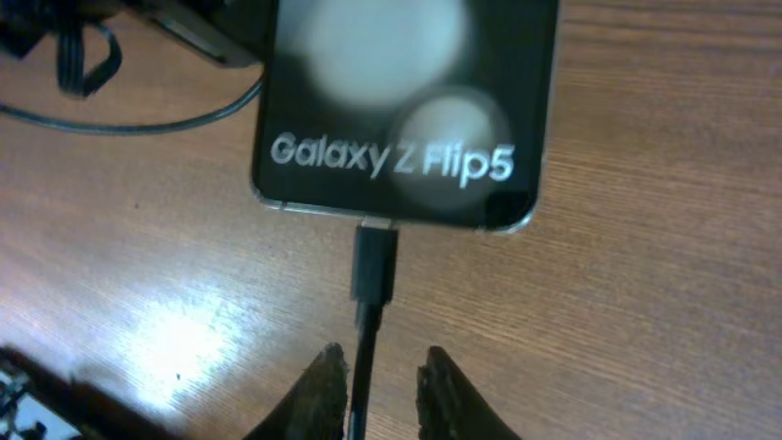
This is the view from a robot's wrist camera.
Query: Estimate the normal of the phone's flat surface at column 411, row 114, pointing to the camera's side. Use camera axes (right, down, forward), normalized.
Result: [-0.26, -0.06, -0.96]
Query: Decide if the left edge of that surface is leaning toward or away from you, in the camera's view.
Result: Away from me
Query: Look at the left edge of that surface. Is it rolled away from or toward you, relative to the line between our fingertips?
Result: Away from me
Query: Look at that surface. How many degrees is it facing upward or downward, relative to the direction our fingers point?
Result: 28 degrees upward
